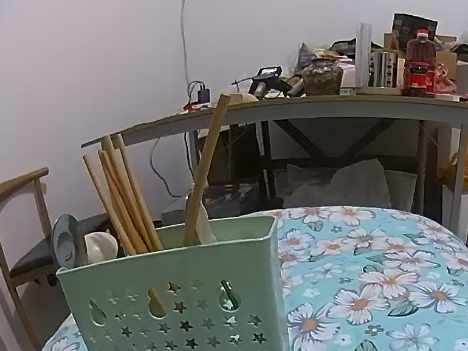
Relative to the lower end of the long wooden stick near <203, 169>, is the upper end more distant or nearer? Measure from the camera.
nearer
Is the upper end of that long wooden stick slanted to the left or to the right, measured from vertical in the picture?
right
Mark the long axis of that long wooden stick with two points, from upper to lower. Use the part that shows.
<226, 94> and <186, 246>
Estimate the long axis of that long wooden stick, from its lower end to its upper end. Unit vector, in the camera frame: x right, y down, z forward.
(0.24, -0.94, -0.24)
